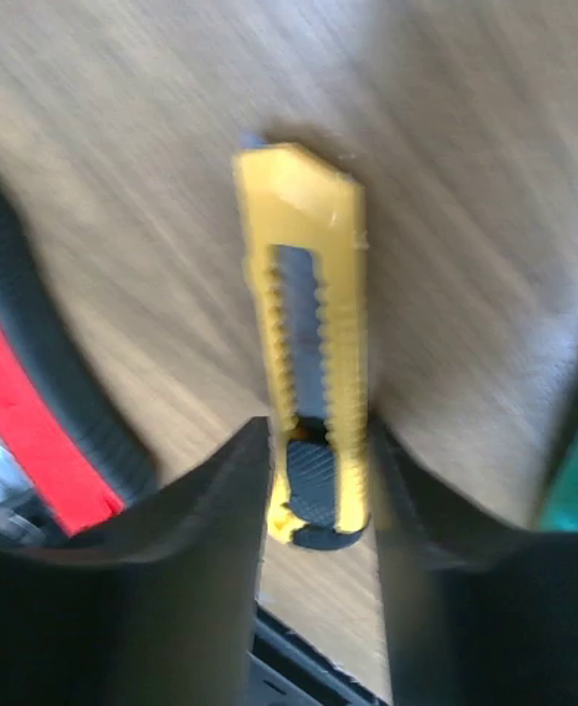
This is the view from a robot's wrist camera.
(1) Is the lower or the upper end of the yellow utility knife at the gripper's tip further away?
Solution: lower
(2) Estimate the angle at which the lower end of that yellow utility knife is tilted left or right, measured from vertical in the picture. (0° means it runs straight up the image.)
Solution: 2° right
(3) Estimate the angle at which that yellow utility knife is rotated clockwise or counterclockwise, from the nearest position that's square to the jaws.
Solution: 0°
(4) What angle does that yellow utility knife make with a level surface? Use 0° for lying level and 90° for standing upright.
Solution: 6°
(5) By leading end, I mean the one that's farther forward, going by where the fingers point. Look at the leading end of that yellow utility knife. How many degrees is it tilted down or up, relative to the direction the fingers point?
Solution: 75° up
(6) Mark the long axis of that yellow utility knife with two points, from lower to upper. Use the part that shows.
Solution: (324, 549) and (307, 139)
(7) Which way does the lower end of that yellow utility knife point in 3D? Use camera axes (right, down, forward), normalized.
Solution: x=0.06, y=0.82, z=0.57
